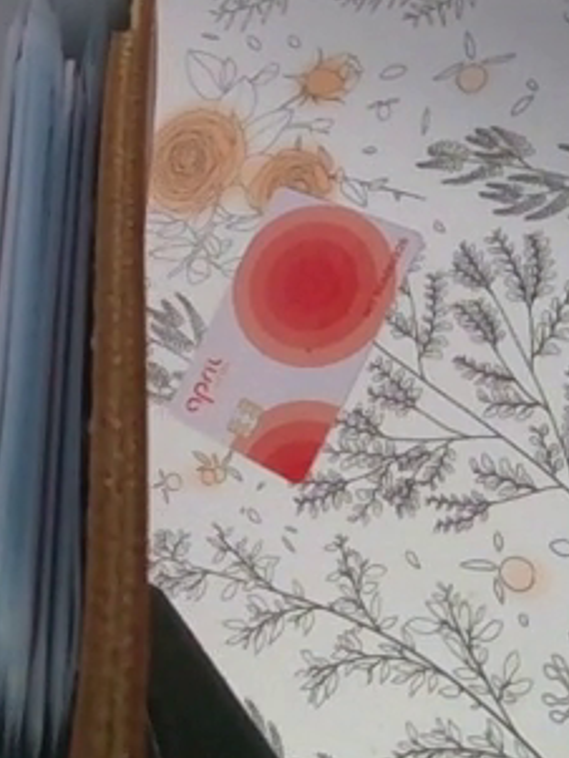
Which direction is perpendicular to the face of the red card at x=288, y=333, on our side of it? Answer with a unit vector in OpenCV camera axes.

[-0.39, -0.20, -0.90]

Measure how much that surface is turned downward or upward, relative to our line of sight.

upward by 15 deg

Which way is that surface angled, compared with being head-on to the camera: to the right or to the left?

to the left

